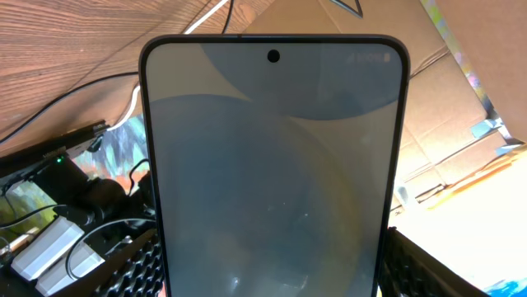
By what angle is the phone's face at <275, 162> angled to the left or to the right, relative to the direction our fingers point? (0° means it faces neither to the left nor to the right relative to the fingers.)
1 deg left.
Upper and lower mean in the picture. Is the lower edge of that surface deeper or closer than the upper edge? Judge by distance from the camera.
Deeper.
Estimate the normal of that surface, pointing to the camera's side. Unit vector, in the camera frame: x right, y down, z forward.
(-0.03, 0.26, -0.96)
